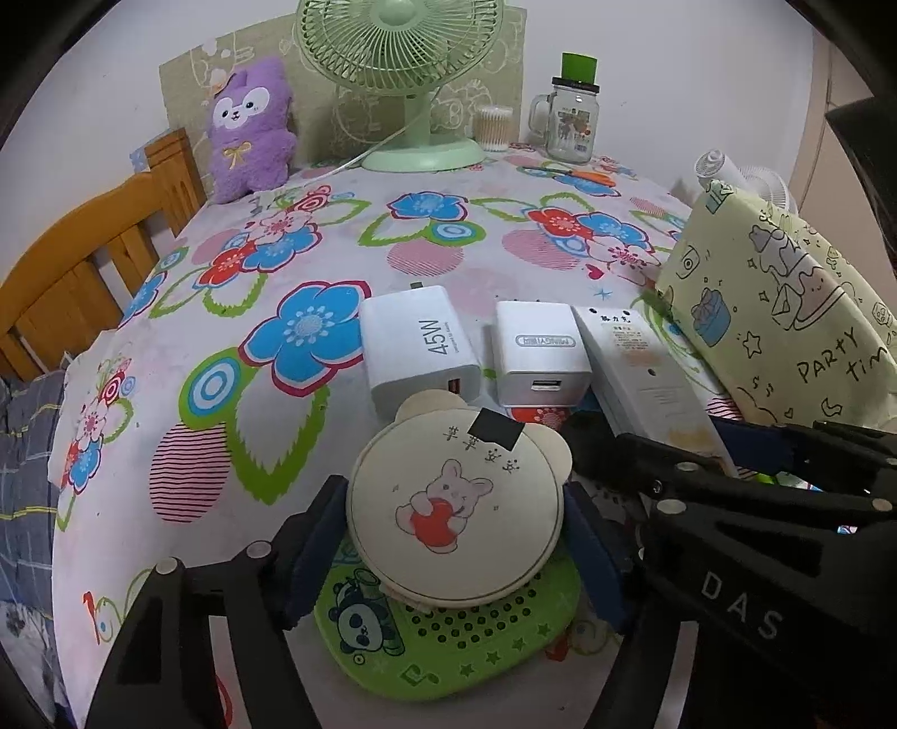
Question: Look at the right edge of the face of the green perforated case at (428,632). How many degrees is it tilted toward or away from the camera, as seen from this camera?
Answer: toward by 4°

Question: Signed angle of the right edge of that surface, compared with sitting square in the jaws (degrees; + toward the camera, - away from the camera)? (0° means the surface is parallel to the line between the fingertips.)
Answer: 1

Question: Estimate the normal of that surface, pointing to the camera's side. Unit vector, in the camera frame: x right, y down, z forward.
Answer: (-0.01, -0.66, -0.75)

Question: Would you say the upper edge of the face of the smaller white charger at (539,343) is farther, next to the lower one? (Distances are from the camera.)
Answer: yes

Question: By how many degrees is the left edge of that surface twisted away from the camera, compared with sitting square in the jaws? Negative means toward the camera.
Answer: 0

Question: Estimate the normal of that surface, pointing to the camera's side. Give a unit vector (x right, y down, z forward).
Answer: (0.00, -0.65, -0.76)

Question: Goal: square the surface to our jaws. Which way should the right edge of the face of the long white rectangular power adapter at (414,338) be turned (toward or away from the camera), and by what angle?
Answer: turn it away from the camera by 2°

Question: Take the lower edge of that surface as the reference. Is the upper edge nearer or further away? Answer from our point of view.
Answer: further away

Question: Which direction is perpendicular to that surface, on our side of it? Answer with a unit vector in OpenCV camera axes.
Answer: (-0.03, -0.65, -0.76)

